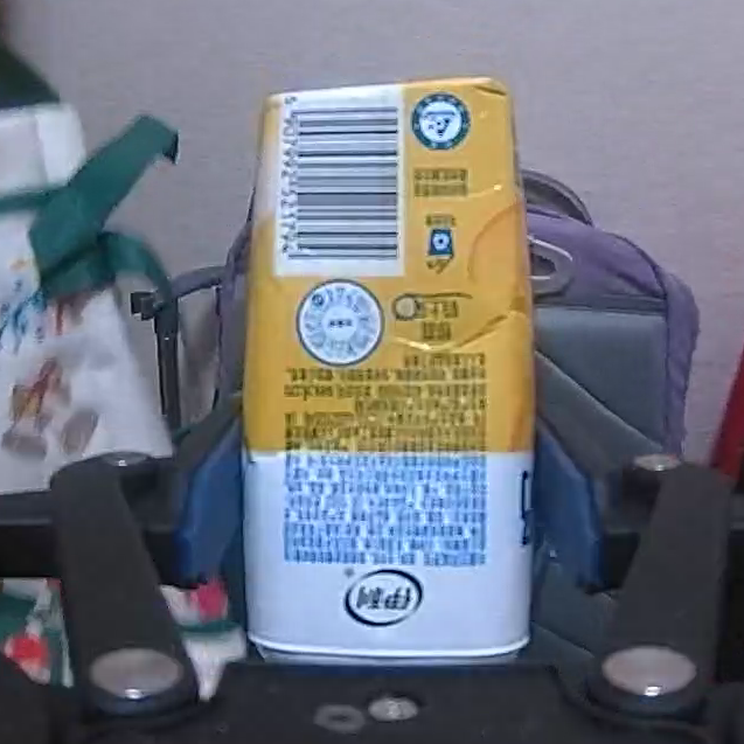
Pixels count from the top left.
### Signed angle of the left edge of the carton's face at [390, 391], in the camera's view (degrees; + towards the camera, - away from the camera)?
-6

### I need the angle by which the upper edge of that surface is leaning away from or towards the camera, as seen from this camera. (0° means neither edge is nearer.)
0°.

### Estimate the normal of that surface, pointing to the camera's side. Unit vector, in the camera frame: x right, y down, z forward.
[-0.13, -0.03, -0.99]

